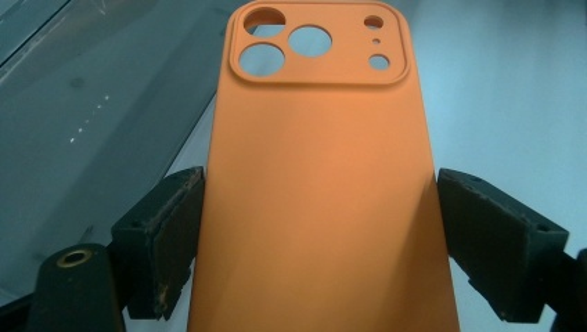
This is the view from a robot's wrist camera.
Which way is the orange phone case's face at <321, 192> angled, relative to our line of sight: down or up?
Up.
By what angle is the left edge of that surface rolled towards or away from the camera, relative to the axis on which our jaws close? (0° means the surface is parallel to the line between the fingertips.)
Towards by 1°.
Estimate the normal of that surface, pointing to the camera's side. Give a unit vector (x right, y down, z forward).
[0.01, -0.36, -0.93]
